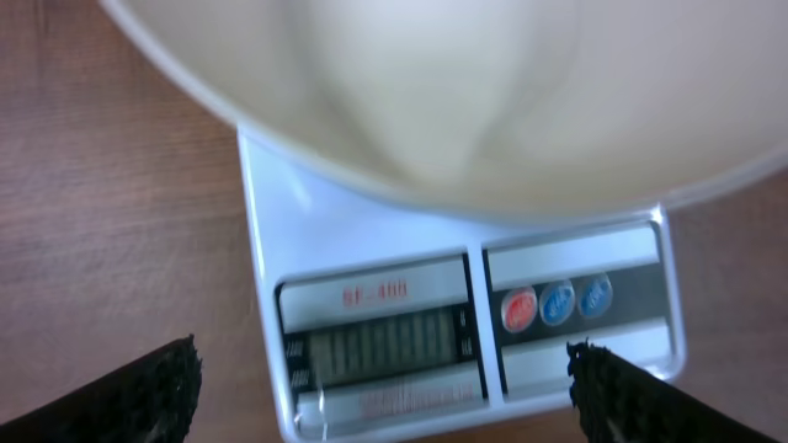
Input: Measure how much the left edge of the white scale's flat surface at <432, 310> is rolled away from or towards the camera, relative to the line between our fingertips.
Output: 4° towards
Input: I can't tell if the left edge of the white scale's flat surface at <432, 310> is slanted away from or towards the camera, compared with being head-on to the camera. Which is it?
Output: Towards
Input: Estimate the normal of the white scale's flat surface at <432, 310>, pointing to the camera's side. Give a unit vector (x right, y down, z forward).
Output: [0.08, -0.02, -1.00]
